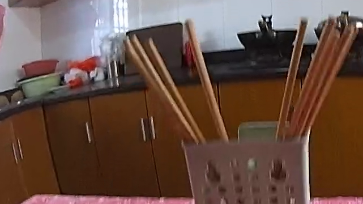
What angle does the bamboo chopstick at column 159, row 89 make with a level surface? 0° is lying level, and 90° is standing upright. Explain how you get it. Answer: Ends: upper column 127, row 37; lower column 194, row 140
Axis, lower to upper (right, down, forward): x=-0.53, y=-0.78, z=-0.33
Up: x=-0.11, y=-0.98, z=-0.14
Result: 61 degrees
